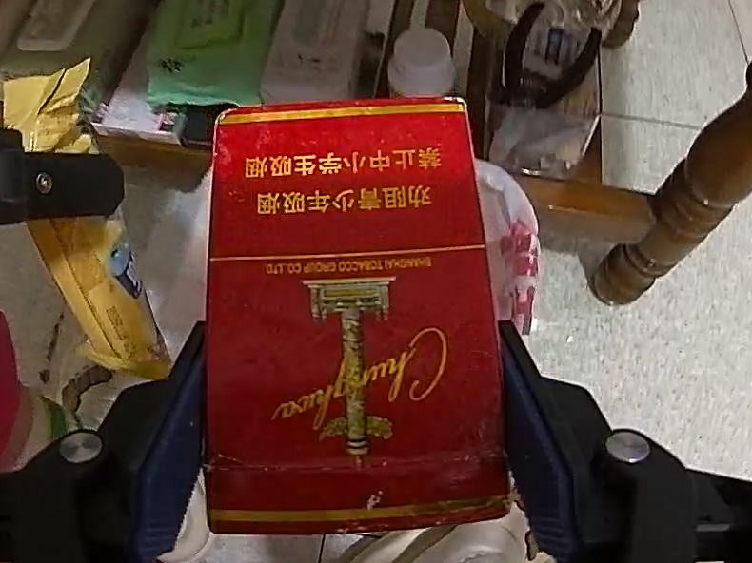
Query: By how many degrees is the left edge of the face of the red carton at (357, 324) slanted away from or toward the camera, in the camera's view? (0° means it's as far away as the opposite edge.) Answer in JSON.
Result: {"direction": "away", "degrees": 3}
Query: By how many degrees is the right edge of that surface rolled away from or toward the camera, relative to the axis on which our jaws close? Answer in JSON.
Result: {"direction": "toward", "degrees": 3}
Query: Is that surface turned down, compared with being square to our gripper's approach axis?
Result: no
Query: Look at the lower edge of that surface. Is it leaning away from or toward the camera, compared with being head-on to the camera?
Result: toward
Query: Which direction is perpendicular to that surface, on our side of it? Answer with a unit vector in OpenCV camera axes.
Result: (-0.02, -0.26, -0.97)
